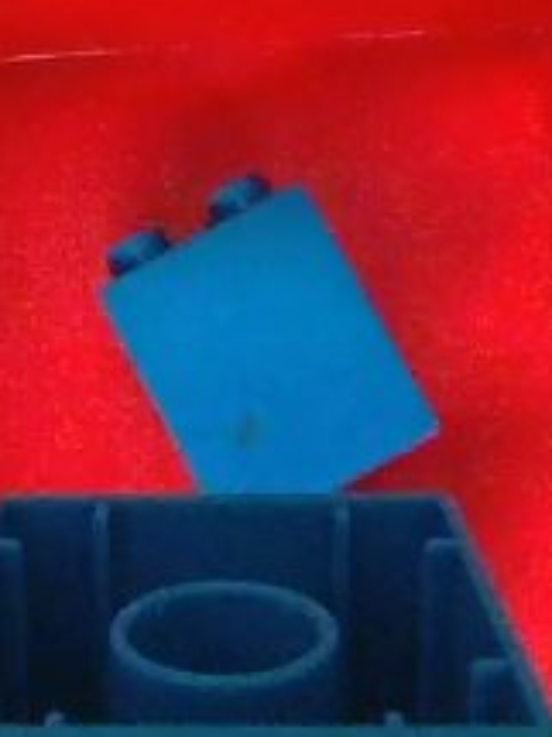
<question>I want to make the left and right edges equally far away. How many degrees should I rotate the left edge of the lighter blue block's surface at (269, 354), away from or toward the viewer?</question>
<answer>Turn it away from the viewer by 1 deg</answer>
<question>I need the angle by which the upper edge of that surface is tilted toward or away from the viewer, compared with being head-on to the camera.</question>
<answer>Away by 5 deg</answer>
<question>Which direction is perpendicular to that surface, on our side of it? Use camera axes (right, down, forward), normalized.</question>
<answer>x=0.02, y=-0.08, z=-1.00</answer>
